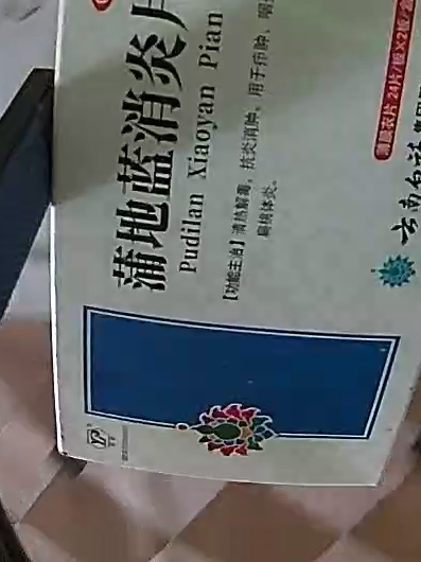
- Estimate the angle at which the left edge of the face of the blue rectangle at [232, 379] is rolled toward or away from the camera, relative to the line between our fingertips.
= 0 degrees
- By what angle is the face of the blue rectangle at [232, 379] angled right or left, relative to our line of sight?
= 3 degrees left
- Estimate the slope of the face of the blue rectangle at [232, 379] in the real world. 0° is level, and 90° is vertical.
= 14 degrees
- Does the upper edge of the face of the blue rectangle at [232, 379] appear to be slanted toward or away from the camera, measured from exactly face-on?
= toward the camera
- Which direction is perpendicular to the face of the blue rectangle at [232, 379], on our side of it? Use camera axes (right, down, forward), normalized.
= x=-0.07, y=0.55, z=-0.83
